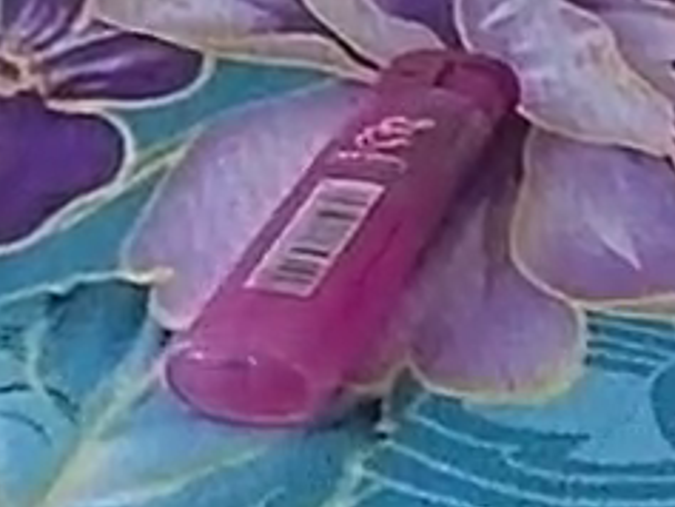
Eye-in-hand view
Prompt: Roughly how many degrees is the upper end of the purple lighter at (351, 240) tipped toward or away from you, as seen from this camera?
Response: 51° away

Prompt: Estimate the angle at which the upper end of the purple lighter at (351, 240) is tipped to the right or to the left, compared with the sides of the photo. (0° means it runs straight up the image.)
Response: 32° right

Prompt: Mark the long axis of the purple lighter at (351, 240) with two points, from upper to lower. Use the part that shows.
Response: (475, 48) and (232, 436)

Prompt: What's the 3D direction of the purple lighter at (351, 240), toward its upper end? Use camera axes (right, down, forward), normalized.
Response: x=0.34, y=-0.55, z=0.76

